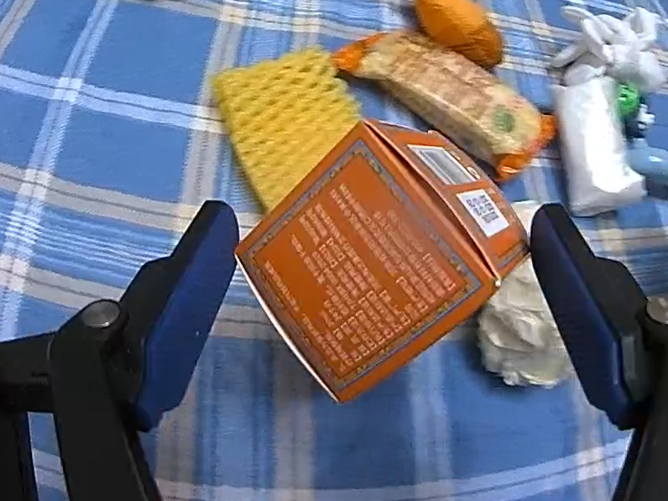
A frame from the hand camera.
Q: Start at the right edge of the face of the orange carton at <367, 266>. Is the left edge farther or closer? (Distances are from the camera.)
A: farther
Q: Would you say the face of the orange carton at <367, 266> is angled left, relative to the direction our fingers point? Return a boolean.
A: true
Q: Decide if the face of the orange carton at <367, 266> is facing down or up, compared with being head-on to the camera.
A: down
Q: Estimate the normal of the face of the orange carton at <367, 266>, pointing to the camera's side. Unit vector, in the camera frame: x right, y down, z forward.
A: (-0.44, 0.13, -0.89)
